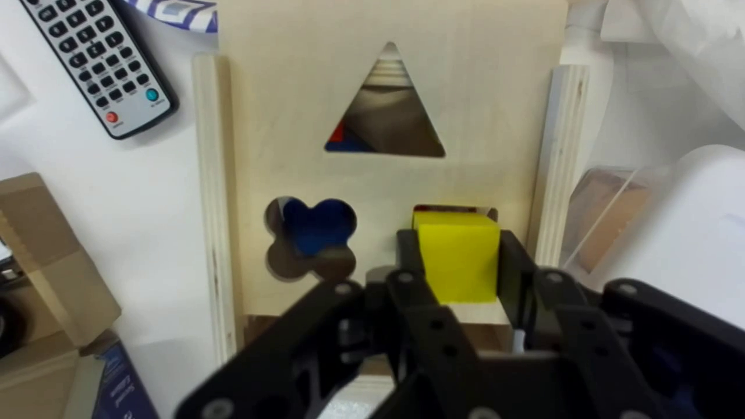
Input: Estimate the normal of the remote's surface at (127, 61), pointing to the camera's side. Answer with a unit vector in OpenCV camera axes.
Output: [-0.01, 0.28, -0.96]
